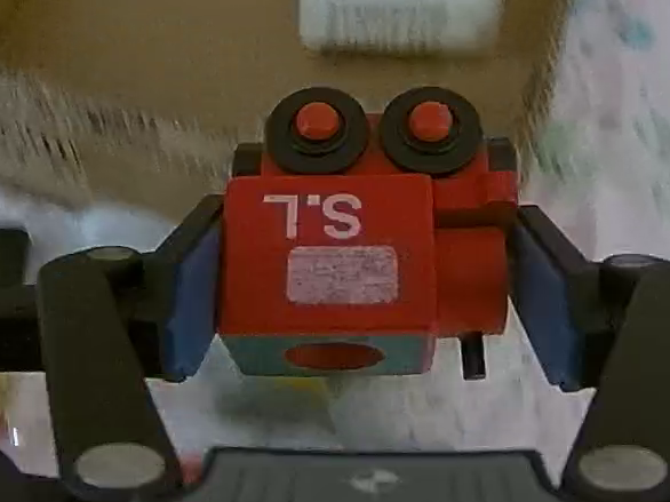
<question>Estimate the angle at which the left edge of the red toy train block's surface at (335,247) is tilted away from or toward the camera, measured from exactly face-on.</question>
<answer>away by 2 degrees</answer>
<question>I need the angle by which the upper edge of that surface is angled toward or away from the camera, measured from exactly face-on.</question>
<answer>away by 14 degrees</answer>
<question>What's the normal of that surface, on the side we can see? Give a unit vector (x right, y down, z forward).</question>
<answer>(-0.04, -0.24, -0.97)</answer>
